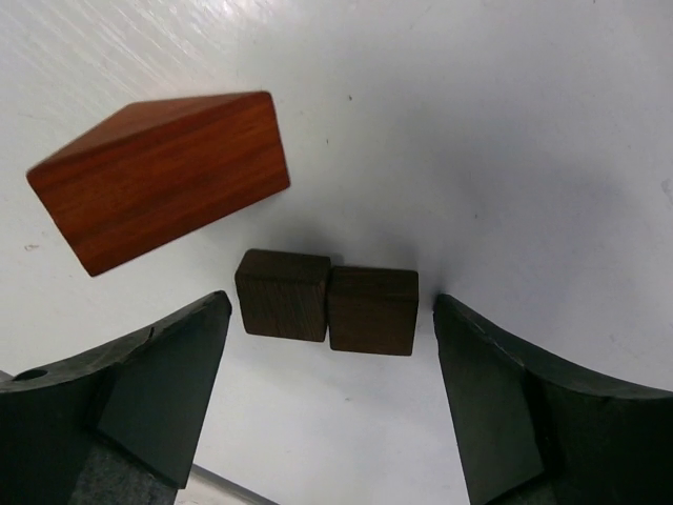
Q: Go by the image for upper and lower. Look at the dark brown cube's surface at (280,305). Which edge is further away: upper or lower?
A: lower
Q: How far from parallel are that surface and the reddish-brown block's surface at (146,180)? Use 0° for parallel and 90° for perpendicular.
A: 46°
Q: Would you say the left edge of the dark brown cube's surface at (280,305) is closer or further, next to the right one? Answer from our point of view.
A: further
